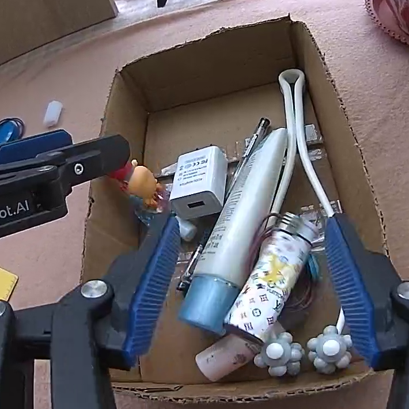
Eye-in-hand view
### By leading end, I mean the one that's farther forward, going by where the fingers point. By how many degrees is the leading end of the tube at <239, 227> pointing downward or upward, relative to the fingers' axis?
37 deg up

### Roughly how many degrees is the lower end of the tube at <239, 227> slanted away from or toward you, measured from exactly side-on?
22 deg toward

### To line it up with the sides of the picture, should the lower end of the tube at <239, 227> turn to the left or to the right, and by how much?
turn it 22 deg right

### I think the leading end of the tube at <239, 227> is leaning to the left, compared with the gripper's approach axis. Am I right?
no

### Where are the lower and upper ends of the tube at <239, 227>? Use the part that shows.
<197, 327> and <279, 126>

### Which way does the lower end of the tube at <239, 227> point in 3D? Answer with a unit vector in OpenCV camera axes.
x=-0.40, y=0.84, z=-0.36

